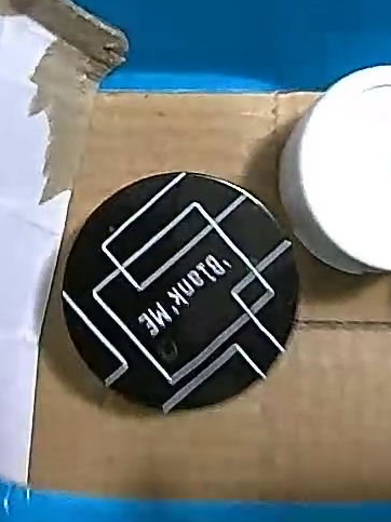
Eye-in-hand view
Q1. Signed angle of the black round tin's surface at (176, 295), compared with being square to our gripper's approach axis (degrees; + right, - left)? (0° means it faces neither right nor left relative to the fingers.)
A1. 4

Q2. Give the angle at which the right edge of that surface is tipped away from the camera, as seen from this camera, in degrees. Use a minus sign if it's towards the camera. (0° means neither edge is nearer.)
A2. 7

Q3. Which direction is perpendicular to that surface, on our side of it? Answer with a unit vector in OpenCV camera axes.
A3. [0.14, -0.01, -0.99]

